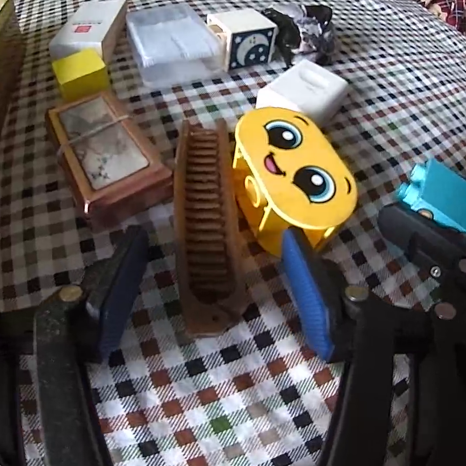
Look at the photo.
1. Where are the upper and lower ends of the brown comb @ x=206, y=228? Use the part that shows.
x=197, y=120 and x=217, y=335
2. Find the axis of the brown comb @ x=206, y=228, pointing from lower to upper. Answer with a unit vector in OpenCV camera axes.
[-0.12, -0.90, 0.42]
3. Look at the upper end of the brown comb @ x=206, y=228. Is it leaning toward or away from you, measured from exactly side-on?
Away.
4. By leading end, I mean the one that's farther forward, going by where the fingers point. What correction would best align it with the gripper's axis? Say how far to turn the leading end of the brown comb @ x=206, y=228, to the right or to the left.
Turn it 6° right.
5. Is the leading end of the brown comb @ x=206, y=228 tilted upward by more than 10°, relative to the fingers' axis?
Yes.
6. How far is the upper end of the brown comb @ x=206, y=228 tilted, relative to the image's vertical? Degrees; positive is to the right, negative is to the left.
-5
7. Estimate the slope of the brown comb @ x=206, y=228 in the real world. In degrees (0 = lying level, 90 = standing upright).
0°.
